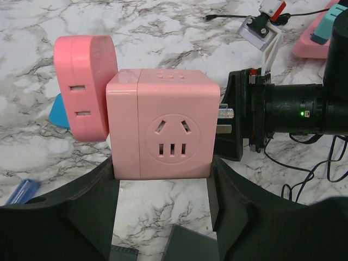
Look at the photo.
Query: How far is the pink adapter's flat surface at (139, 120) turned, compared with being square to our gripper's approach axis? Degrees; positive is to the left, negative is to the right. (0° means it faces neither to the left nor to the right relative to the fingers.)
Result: -8
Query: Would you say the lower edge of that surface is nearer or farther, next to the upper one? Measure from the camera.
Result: farther
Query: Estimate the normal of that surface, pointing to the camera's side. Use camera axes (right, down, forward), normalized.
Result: x=0.12, y=0.43, z=-0.90
